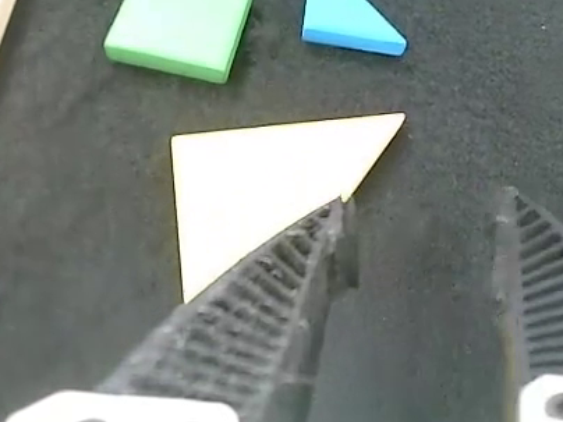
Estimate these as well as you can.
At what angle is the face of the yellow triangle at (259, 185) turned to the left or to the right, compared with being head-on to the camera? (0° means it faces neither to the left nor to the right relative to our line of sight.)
right by 1°
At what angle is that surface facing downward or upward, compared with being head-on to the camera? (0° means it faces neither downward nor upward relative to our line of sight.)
up by 20°
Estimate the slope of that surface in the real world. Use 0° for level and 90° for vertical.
1°
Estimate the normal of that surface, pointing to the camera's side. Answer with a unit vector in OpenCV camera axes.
[0.04, -0.30, -0.95]
